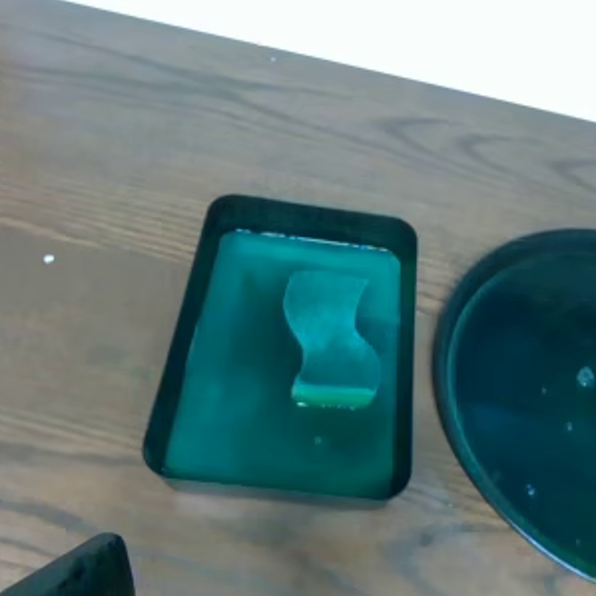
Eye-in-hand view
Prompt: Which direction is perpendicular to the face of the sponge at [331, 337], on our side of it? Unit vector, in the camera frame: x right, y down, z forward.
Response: [0.01, -0.60, -0.80]

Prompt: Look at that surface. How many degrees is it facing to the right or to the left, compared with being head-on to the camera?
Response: Right by 4°.

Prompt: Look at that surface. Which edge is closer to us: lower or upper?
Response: Lower.

